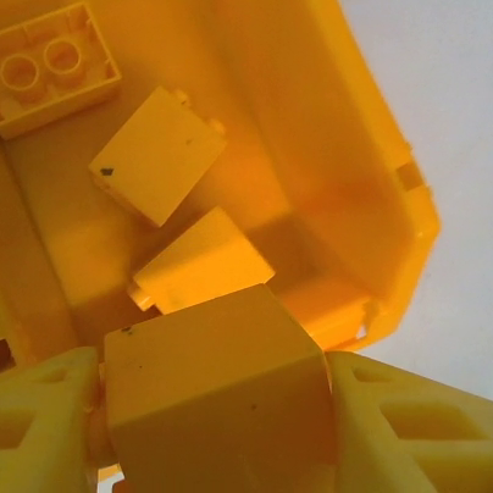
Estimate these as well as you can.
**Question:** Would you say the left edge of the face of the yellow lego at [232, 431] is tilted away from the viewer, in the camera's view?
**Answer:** No.

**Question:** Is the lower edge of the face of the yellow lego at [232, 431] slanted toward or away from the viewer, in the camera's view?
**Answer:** Away from the viewer.

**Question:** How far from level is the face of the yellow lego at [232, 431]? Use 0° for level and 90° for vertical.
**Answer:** 17 degrees.

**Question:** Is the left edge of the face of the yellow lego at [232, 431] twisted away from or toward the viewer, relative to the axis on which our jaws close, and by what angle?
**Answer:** Toward the viewer by 12 degrees.

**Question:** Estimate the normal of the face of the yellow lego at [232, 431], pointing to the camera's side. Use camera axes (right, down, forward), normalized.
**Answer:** x=0.28, y=0.31, z=-0.91

